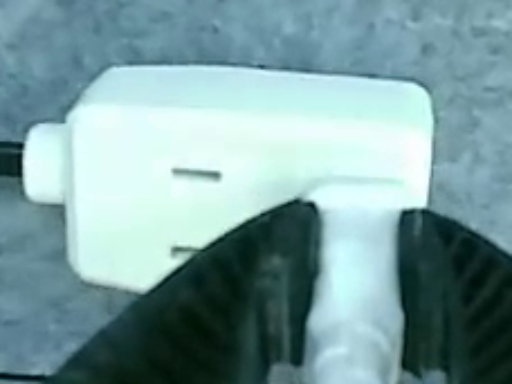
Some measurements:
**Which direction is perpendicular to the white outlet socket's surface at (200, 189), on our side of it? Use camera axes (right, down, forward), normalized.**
x=-0.14, y=0.45, z=-0.88

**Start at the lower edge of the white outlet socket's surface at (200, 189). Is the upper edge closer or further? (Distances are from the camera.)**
Closer

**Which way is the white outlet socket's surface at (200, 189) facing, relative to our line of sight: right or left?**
Left

